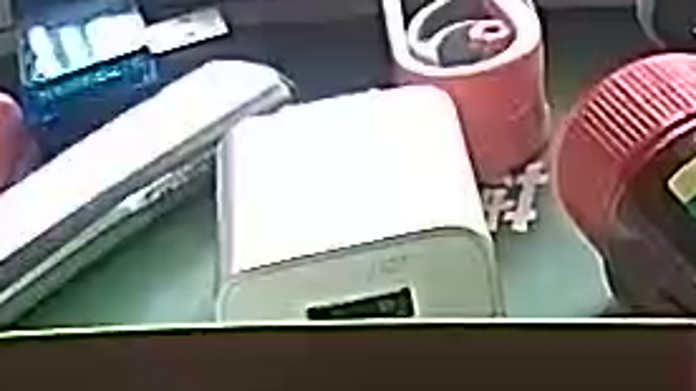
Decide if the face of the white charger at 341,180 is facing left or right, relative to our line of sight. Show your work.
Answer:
Normal (right, down, forward): [-0.15, -0.86, -0.50]
Result: left
